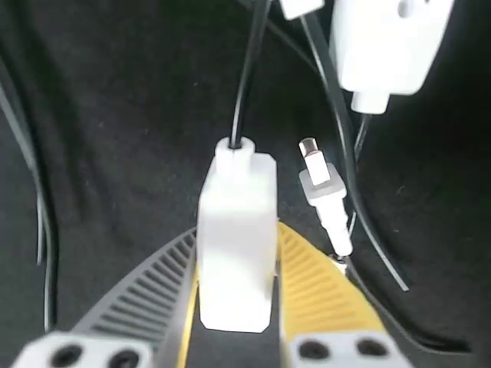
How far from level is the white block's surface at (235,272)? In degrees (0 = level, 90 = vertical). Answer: 11°.
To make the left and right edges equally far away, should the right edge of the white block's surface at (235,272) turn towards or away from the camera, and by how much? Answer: Turn it away from the camera by 4°.
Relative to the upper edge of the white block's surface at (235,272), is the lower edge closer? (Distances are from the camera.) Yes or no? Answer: No.
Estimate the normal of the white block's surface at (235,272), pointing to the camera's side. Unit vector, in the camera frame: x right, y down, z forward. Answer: [-0.03, 0.33, -0.94]
